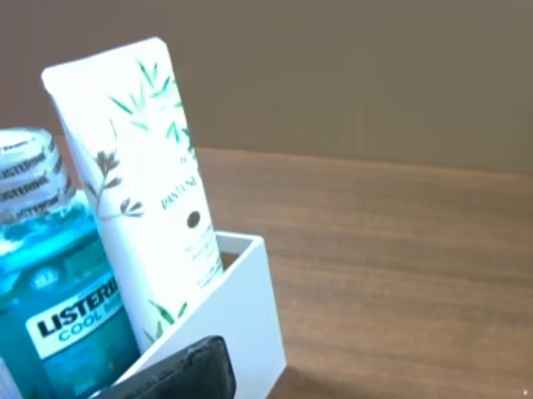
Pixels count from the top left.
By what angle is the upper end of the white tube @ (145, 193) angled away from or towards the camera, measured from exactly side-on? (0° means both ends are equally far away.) towards by 17 deg
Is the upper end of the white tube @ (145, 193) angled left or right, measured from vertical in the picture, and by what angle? left by 16 deg
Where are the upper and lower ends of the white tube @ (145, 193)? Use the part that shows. (102, 40) and (186, 337)
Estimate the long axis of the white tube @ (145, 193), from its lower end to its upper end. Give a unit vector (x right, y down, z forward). (-0.17, -0.93, -0.33)
